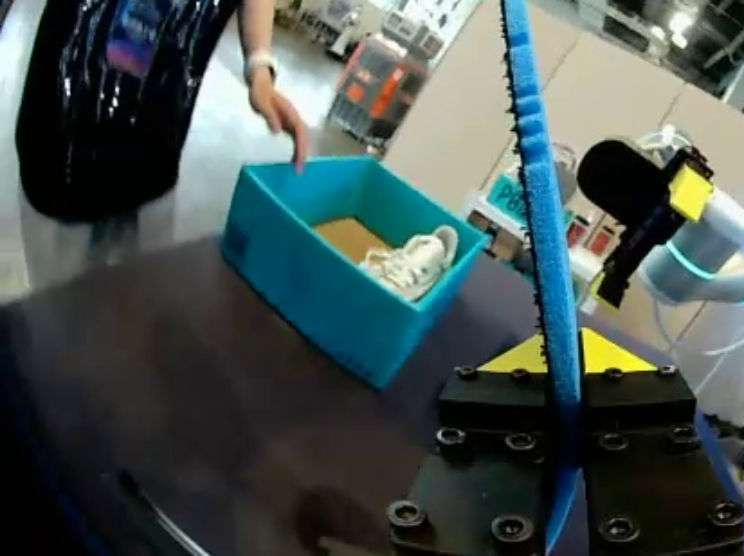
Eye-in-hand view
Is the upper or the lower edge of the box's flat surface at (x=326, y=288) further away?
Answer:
lower
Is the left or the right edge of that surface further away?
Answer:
left
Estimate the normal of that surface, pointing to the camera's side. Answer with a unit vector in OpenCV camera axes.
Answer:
x=-0.49, y=0.33, z=-0.81
